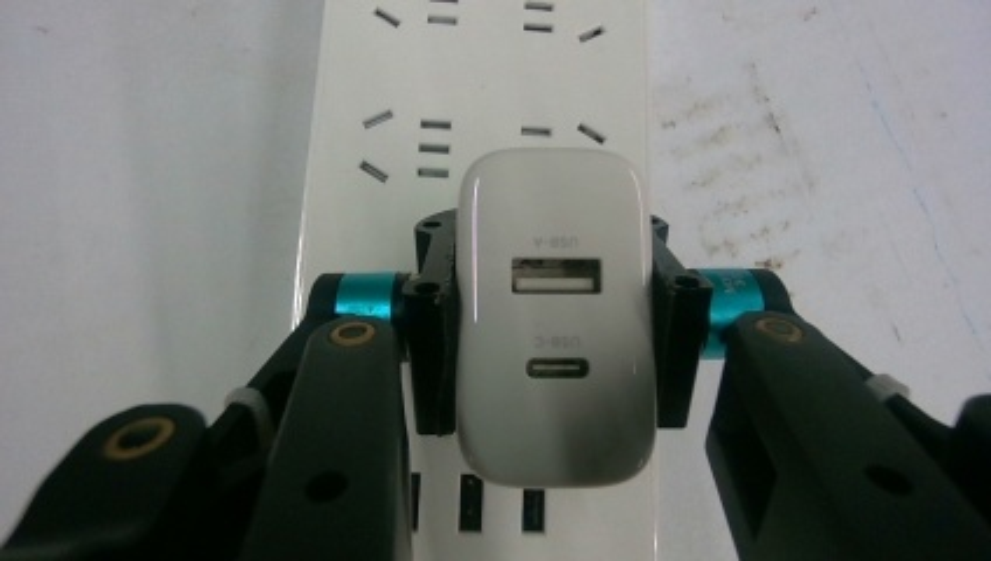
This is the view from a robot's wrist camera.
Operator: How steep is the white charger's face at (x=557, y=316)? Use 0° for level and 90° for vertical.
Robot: 4°.
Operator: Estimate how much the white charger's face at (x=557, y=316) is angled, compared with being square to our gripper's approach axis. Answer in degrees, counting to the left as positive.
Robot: -1
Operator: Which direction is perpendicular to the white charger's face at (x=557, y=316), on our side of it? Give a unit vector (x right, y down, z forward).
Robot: [0.02, -0.15, -0.99]
